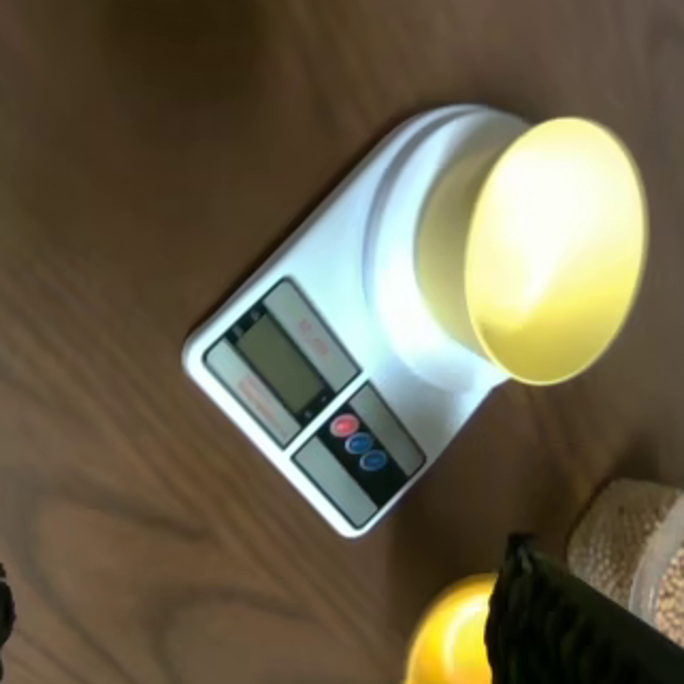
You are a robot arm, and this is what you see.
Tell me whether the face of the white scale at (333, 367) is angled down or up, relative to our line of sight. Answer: Down.
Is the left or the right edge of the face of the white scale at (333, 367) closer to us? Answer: The left edge.
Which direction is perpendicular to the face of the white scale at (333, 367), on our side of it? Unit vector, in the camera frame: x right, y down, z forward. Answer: [0.52, 0.26, -0.82]
